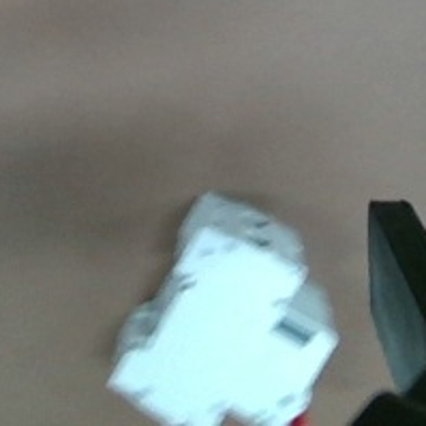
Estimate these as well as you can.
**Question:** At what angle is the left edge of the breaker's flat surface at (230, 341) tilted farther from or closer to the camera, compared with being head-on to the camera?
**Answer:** Closer to the camera by 1°.

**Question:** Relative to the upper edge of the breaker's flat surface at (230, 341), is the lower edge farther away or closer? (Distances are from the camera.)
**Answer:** Farther away.

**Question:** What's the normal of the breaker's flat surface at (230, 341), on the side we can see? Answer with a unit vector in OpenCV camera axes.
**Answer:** (0.01, 0.39, -0.92)

